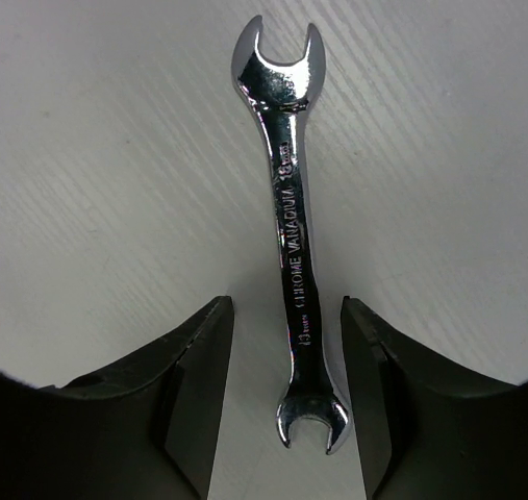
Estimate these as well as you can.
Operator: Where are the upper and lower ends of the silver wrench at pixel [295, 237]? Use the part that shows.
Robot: [271, 14] and [318, 454]
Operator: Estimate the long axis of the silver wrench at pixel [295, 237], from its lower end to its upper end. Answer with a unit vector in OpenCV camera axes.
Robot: [-0.12, -0.99, -0.13]
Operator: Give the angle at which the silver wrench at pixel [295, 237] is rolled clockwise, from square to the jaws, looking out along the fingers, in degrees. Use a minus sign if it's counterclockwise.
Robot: -8
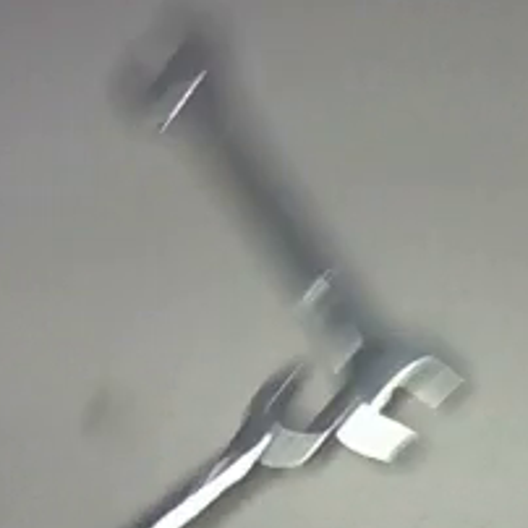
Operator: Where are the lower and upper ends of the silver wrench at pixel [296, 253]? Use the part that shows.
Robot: [419, 440] and [152, 34]
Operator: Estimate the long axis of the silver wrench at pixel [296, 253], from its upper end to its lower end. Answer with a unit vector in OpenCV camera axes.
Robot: [0.43, 0.72, -0.55]
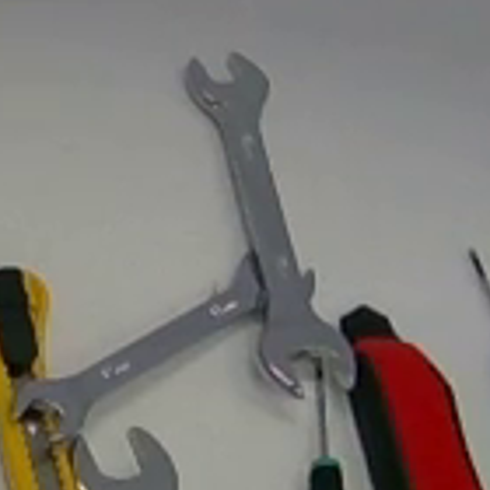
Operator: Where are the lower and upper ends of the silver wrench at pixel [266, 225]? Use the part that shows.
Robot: [313, 396] and [218, 50]
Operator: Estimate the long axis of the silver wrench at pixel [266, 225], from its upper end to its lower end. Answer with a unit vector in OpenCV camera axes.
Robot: [0.21, 0.76, -0.61]
